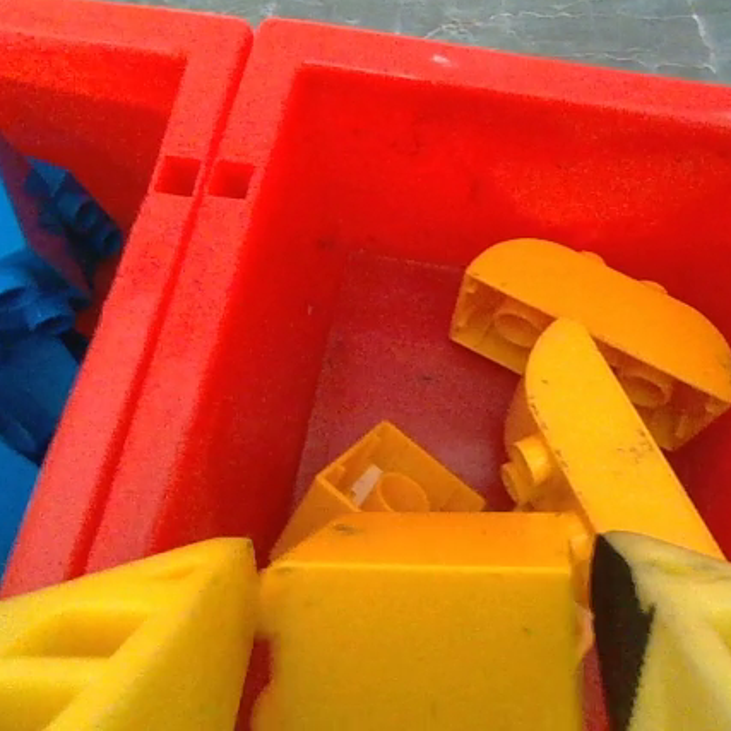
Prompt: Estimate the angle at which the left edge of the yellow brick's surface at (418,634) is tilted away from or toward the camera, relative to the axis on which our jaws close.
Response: 5 degrees away from the camera.

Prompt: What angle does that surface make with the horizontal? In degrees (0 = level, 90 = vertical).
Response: 13 degrees.

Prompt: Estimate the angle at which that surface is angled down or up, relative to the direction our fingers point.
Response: 33 degrees up.

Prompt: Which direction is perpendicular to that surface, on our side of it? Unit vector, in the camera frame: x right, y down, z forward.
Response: [-0.18, -0.05, -0.98]

